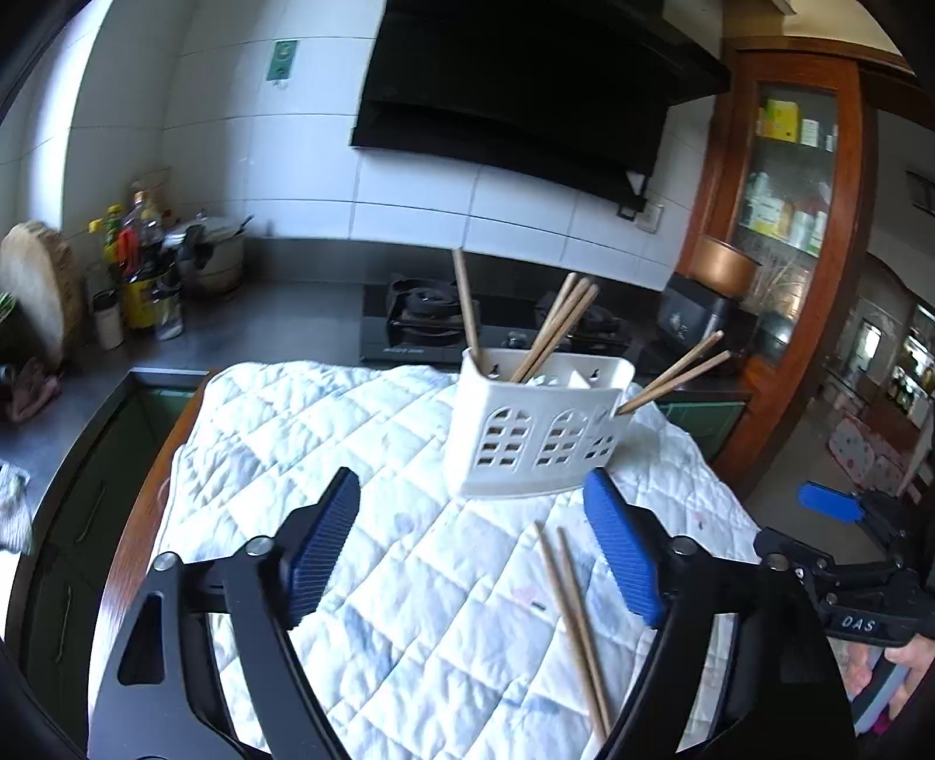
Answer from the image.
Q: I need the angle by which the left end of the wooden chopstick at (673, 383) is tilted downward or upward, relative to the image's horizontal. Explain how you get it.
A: Ends: left (615, 413); right (730, 352)
Result: downward by 28 degrees
